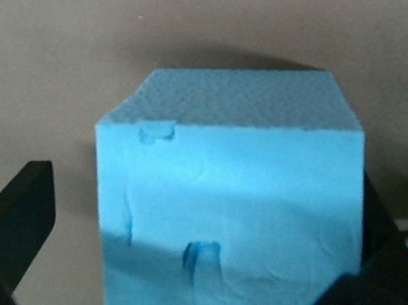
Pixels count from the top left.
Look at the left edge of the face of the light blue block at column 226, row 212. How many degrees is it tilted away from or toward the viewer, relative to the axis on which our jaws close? Away from the viewer by 4 deg.
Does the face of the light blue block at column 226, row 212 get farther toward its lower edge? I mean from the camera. Yes.
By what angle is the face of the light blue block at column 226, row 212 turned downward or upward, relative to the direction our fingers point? 0 deg.
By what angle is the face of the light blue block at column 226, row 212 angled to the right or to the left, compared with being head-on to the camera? To the left by 4 deg.
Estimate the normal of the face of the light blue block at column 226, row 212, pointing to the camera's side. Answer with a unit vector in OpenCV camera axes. x=-0.11, y=0.36, z=-0.93
